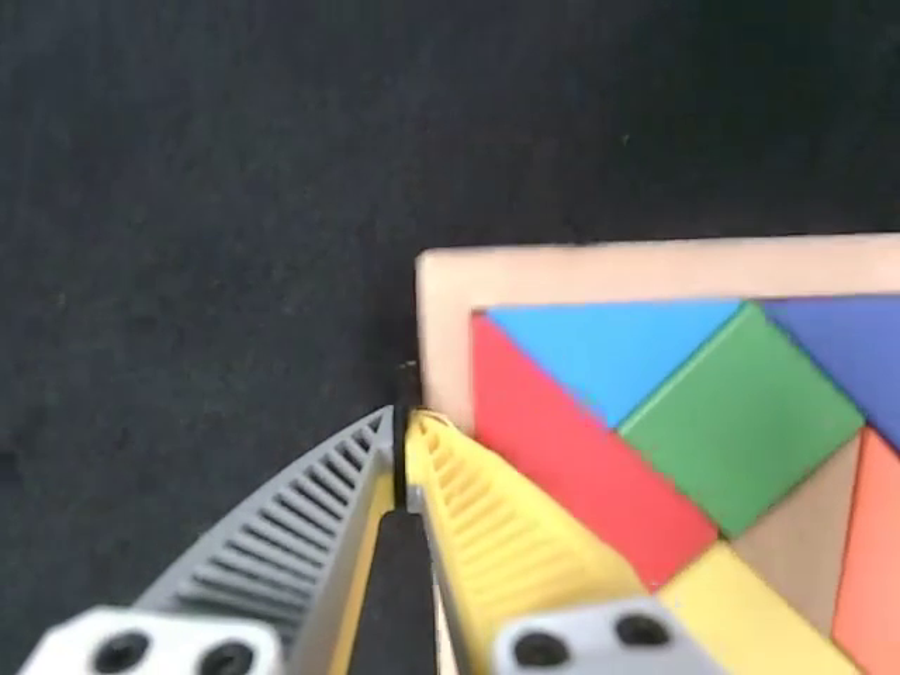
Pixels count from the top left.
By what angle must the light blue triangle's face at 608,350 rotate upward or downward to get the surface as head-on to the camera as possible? turn it upward by 16°
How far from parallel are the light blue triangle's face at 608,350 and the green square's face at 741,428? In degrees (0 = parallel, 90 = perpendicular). 2°
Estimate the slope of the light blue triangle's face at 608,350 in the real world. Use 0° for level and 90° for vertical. 2°
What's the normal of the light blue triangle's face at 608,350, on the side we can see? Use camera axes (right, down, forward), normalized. x=0.02, y=0.24, z=-0.97
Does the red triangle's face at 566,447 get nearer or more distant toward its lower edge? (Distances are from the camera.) more distant
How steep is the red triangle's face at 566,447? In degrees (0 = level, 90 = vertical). 2°
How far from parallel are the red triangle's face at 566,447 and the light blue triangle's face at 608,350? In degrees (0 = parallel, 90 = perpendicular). 1°
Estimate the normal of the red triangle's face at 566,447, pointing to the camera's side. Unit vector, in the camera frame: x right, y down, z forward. x=0.02, y=0.22, z=-0.98
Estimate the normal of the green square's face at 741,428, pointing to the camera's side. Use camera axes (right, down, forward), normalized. x=0.04, y=0.27, z=-0.96
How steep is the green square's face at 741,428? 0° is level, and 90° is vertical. 1°
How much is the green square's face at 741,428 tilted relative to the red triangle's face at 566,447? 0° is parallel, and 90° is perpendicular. 3°
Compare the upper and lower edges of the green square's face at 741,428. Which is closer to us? the upper edge
